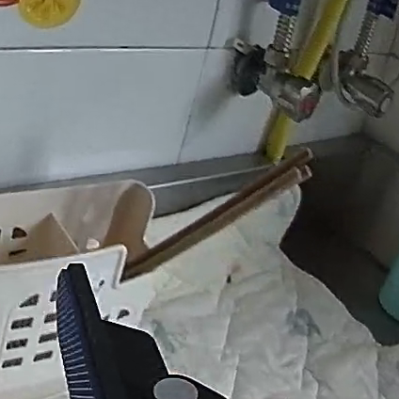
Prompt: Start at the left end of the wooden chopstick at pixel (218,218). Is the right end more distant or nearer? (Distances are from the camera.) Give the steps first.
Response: Ends: right (313,155); left (120,276)
Axis, left to right (right, down, forward): (0.80, -0.50, -0.33)
Result: nearer

